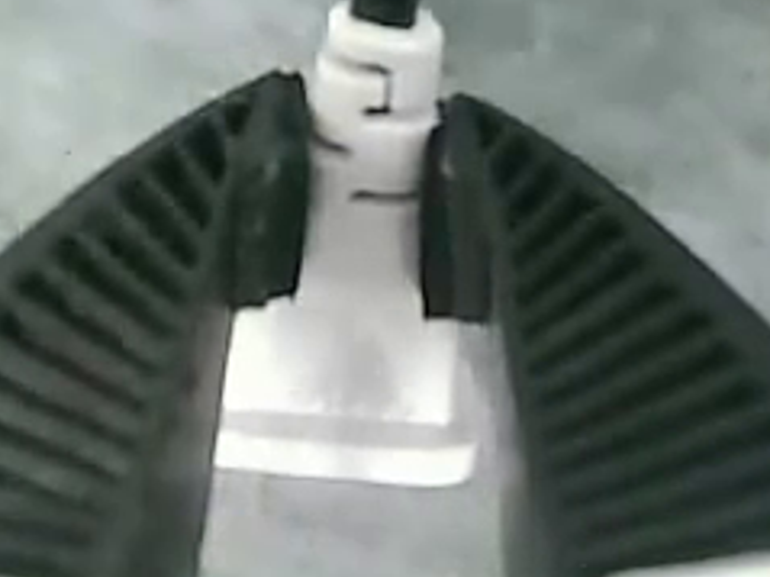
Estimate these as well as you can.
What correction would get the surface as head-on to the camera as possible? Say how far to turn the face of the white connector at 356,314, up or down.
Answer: Turn it up by 26 deg
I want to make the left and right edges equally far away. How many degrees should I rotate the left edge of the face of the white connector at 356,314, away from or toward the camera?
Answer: Turn it toward the camera by 2 deg
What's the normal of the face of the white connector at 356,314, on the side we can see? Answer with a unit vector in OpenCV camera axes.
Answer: [-0.01, 0.42, -0.91]
